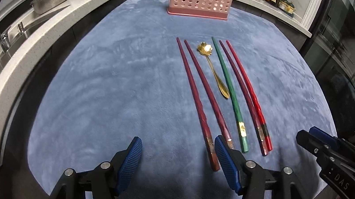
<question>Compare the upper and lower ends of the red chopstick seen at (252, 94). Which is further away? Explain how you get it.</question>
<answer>Ends: lower (270, 150); upper (226, 40)
Axis, upper to lower (right, down, forward): x=0.05, y=0.83, z=-0.56
Result: upper</answer>
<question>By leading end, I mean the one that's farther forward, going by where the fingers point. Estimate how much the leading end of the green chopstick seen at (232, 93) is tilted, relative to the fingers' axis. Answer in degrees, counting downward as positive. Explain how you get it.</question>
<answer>Ends: upper (212, 37); lower (245, 152)
Axis, lower to upper (right, down, forward): x=-0.01, y=-0.83, z=0.56
Fingers: x=-0.01, y=-0.25, z=0.97
Result: -41</answer>
